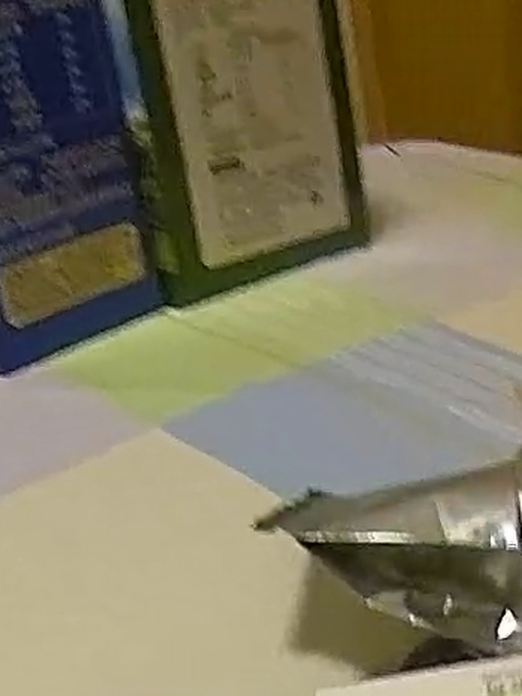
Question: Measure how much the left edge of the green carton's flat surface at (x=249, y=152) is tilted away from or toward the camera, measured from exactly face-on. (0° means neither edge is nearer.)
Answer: 39° toward.

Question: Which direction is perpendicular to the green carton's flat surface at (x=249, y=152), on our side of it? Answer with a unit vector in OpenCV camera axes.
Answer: (0.63, 0.21, -0.74)

